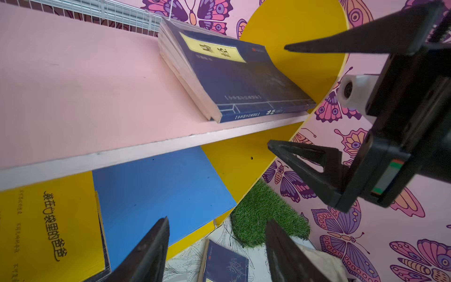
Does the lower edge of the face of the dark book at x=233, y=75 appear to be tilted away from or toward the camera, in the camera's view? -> toward the camera
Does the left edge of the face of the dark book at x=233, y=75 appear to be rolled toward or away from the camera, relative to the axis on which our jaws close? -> toward the camera
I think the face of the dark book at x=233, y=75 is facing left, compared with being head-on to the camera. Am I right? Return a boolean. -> false
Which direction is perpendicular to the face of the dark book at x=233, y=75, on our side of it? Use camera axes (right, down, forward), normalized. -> x=0.45, y=-0.59, z=-0.67
